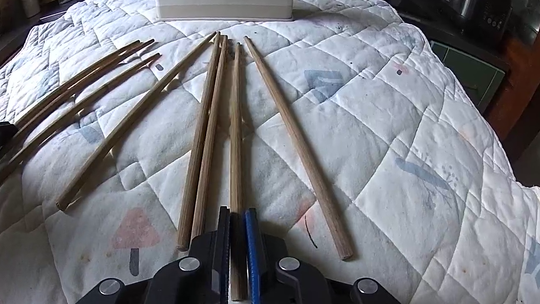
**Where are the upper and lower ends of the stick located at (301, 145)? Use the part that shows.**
(245, 36) and (348, 258)

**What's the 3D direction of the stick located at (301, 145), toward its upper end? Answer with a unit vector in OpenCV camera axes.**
[-0.28, -0.76, 0.58]

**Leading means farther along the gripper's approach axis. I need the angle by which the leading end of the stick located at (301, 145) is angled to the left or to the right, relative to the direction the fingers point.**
14 degrees to the left

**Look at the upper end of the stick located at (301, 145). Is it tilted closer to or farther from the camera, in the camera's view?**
Farther from the camera

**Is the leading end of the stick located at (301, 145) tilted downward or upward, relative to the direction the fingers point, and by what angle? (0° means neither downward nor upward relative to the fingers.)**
36 degrees upward

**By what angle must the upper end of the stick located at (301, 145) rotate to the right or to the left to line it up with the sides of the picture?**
Turn it 25 degrees to the right

